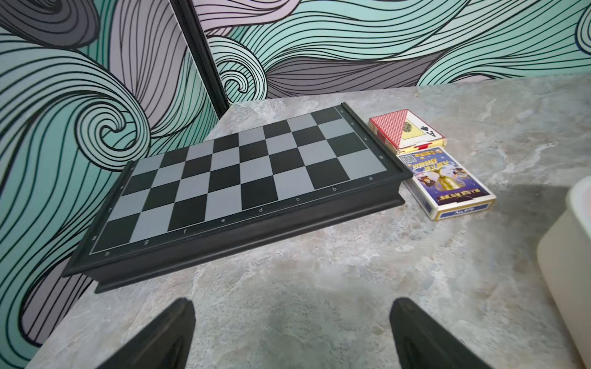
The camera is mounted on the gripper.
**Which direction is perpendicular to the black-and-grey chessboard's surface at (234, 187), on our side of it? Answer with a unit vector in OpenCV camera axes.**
[-0.16, -0.71, -0.68]

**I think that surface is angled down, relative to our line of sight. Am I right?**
no

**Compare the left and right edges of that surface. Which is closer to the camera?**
right

